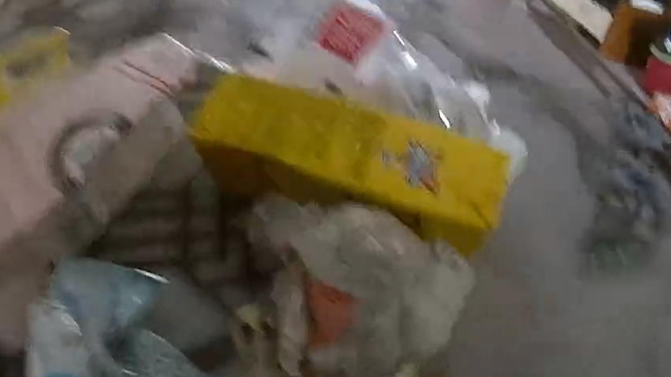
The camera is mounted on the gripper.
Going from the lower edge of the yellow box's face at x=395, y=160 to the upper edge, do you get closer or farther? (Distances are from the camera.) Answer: Farther
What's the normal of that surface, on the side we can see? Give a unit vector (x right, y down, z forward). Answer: x=-0.02, y=-0.41, z=-0.91
